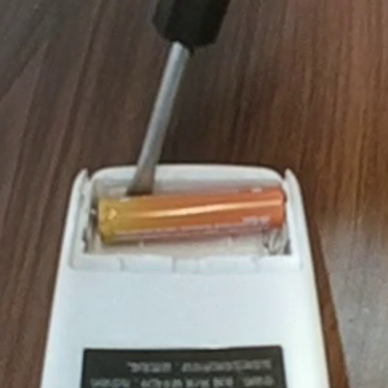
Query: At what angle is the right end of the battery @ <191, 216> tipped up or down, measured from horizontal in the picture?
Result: 4° up
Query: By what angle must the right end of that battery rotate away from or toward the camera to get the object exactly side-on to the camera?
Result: turn it 2° toward the camera
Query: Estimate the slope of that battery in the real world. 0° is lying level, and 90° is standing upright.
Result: 23°
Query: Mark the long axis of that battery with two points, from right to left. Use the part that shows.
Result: <285, 208> and <98, 222>
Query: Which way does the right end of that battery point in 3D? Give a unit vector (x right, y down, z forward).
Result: (1.00, -0.08, 0.04)
